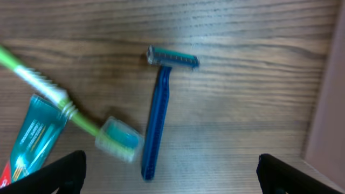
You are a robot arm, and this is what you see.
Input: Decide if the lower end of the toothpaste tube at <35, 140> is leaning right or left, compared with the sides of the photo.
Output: Left
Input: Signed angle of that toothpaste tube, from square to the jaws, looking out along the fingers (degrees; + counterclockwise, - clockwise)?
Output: -27
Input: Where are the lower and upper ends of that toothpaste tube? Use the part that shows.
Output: <12, 187> and <53, 100>
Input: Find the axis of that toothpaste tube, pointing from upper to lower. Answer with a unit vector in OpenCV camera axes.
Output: x=-0.43, y=0.90, z=0.01
